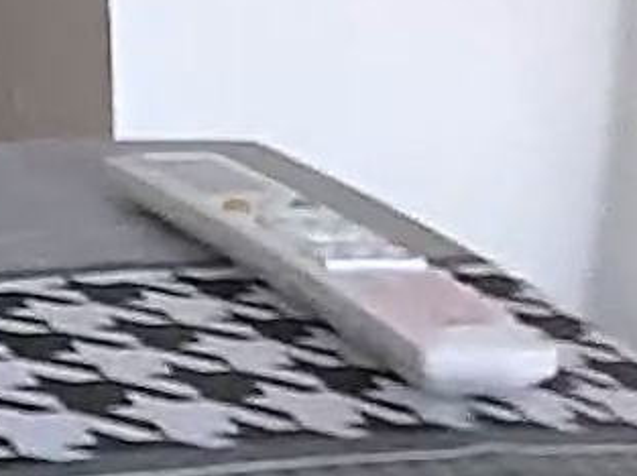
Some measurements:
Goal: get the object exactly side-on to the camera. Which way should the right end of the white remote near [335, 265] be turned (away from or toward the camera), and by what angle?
turn it away from the camera by 51 degrees
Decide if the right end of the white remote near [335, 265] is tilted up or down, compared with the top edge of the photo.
down
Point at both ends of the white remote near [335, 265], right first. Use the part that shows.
[541, 400] and [117, 149]
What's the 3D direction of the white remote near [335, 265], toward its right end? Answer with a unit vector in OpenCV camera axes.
x=0.57, y=0.30, z=-0.76
